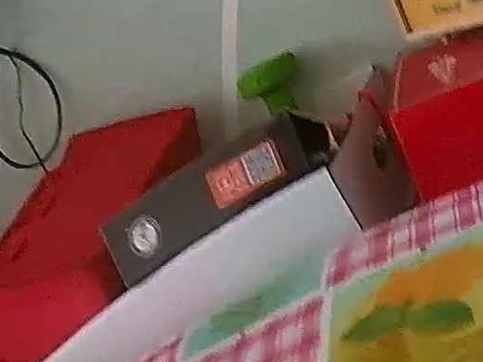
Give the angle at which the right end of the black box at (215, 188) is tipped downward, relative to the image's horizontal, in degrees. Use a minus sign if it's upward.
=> -32
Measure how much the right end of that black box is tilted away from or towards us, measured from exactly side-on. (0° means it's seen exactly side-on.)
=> 20° towards us.
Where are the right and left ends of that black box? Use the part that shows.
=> (326, 126) and (112, 261)
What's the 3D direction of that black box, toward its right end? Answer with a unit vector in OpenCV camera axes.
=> (0.84, -0.45, -0.30)
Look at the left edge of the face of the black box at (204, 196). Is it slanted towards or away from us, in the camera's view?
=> Away from us.
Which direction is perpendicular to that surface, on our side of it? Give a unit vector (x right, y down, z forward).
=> (-0.31, 0.04, -0.95)
